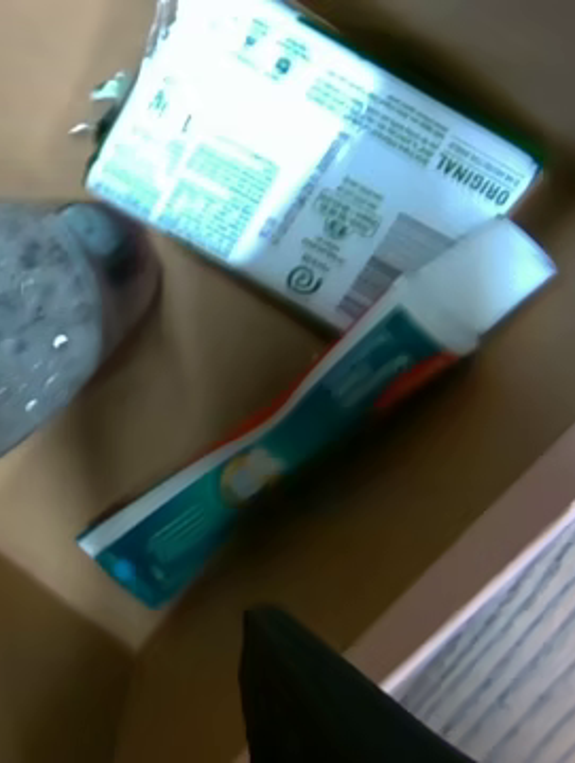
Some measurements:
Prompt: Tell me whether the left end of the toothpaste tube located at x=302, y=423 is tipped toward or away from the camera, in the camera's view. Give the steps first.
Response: Ends: left x=107, y=582; right x=527, y=237
Axis, right to left (right, down, forward): [-0.69, 0.63, 0.35]
Result: away

